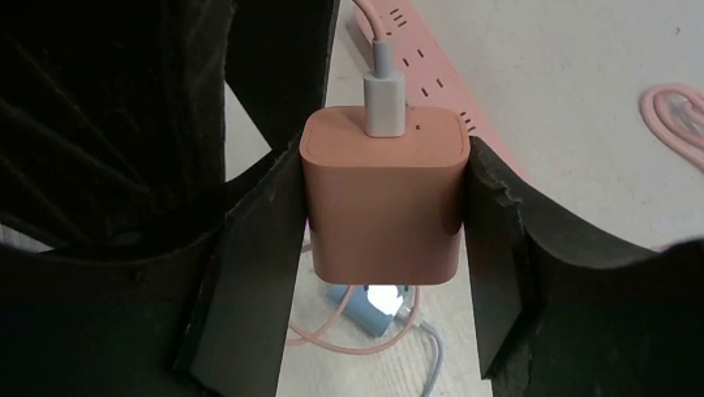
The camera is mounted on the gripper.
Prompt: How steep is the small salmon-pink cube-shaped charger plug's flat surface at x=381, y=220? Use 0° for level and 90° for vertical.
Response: 55 degrees

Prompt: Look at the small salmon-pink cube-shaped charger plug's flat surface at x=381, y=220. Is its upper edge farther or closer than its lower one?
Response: closer

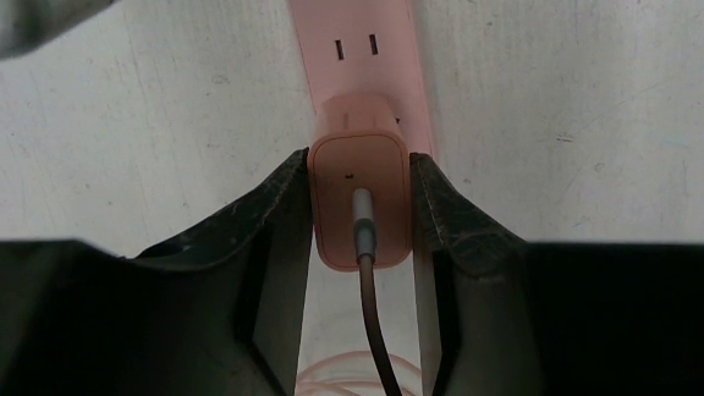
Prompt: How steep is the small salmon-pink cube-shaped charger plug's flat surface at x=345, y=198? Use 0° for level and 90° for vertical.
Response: 9 degrees

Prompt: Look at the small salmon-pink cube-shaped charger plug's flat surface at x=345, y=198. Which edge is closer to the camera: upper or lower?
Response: the upper edge

